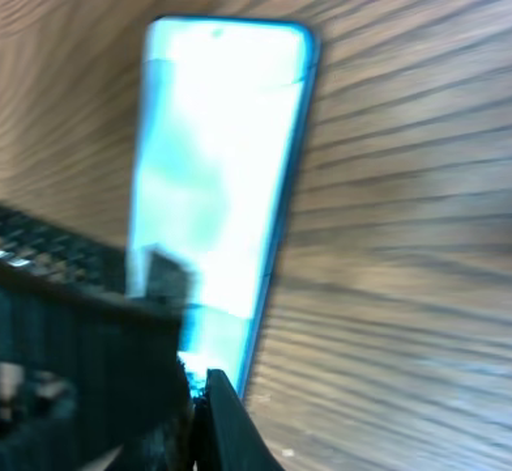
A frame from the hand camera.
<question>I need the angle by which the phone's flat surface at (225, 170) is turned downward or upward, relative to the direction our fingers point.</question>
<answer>11 deg upward</answer>
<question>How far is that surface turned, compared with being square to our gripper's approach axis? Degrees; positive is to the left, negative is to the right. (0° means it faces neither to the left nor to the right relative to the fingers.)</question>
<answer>40</answer>
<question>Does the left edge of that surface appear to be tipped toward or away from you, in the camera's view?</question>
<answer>Away from me</answer>
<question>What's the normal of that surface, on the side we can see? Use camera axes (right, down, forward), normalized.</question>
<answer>x=-0.54, y=0.18, z=-0.82</answer>
